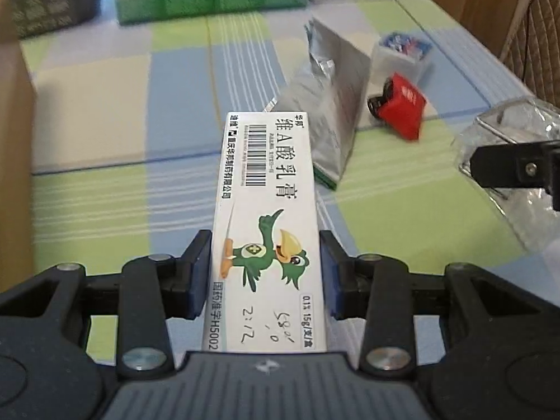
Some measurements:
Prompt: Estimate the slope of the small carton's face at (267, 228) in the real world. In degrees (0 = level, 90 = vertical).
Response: 4 degrees

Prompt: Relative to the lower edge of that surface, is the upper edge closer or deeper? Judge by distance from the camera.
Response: Deeper

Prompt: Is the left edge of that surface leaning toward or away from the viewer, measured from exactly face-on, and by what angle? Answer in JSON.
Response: {"direction": "away", "degrees": 2}

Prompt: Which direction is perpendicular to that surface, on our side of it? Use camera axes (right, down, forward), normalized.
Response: [-0.01, -0.59, -0.81]

